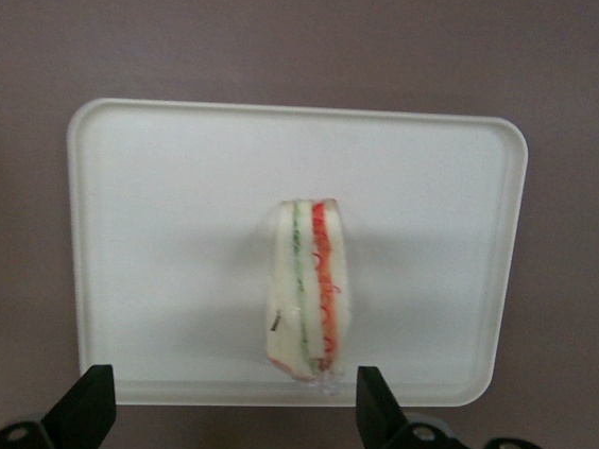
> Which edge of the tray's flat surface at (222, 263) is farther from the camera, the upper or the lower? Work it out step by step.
Normal (right, down, forward): (0.11, 0.16, -0.98)
Result: Lower.
